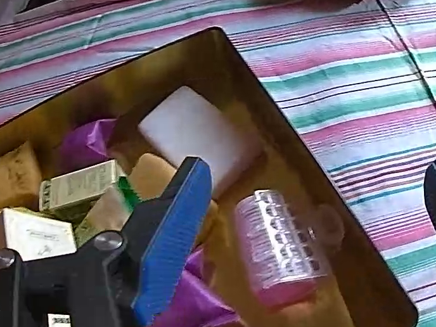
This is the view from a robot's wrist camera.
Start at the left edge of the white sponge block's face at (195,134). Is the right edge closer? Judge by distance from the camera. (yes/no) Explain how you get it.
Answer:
Normal (right, down, forward): x=-0.27, y=-0.52, z=-0.81
Result: Yes
